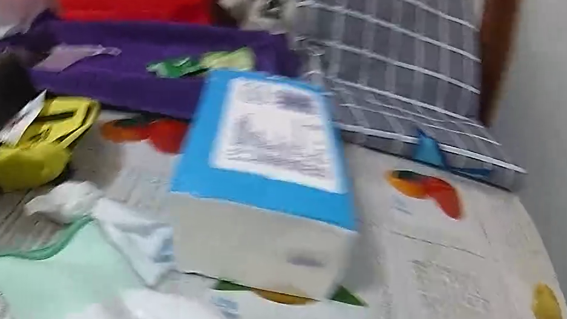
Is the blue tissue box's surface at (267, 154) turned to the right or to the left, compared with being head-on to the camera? right
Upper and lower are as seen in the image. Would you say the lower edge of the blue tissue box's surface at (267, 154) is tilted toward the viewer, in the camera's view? yes
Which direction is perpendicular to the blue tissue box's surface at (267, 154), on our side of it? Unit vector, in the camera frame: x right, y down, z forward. [0.20, -0.81, -0.54]
